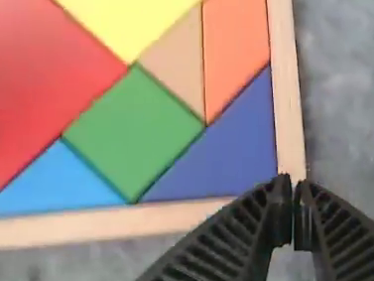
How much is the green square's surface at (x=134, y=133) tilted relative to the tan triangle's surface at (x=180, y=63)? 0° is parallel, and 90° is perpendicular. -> 0 deg
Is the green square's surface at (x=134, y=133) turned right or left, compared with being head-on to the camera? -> left
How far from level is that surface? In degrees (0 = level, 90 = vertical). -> 1 deg
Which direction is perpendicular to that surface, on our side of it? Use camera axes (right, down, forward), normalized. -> (-0.18, -0.23, -0.96)
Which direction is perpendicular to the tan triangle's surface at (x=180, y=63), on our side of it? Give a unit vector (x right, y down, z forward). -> (-0.18, -0.22, -0.96)
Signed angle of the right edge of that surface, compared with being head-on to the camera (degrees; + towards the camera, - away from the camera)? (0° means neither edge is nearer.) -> 11
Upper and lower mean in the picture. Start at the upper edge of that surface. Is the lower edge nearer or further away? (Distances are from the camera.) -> nearer
